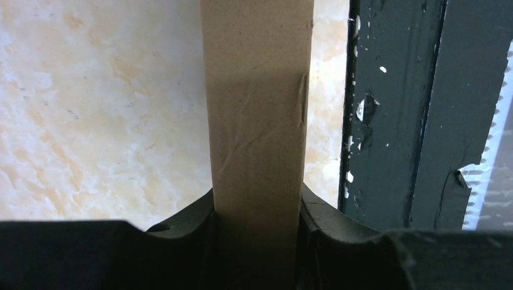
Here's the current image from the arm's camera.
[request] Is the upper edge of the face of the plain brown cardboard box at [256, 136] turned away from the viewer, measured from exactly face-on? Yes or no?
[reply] No
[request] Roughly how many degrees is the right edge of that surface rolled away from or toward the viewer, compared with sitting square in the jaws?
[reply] Toward the viewer by 2 degrees
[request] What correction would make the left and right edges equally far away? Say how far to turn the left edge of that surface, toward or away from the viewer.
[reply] Turn it toward the viewer by 3 degrees
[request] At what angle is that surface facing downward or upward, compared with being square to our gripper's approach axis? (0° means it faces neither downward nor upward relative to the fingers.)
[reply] Upward by 30 degrees
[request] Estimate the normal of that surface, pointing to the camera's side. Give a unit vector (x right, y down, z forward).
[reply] x=-0.05, y=0.34, z=-0.94
